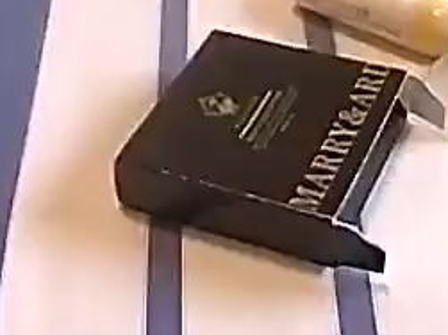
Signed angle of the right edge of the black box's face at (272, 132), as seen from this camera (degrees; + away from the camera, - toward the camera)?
-5
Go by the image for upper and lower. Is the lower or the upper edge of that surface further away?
the upper edge
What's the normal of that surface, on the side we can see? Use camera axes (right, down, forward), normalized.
x=-0.09, y=-0.71, z=-0.70
